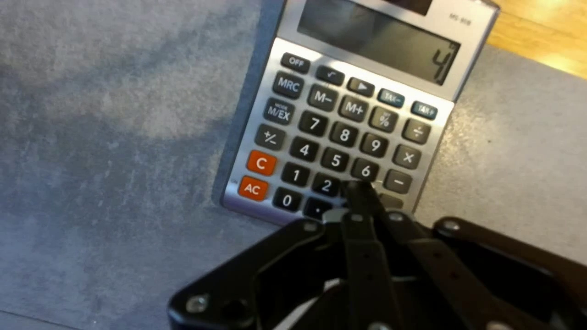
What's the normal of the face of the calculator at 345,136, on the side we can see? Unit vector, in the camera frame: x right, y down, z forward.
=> [0.06, 0.09, -0.99]
